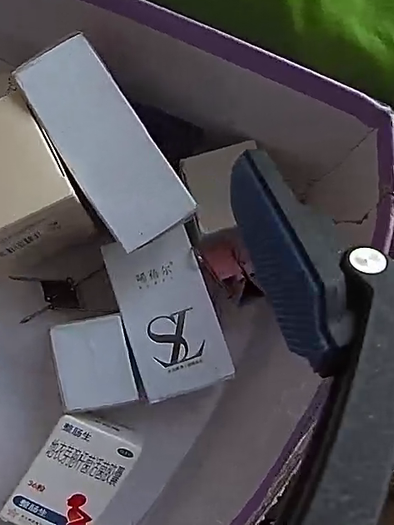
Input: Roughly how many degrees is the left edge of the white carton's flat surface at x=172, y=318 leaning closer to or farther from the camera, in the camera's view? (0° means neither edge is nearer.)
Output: closer by 3°
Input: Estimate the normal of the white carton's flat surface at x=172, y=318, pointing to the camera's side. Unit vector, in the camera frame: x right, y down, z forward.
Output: [0.10, -0.14, -0.99]
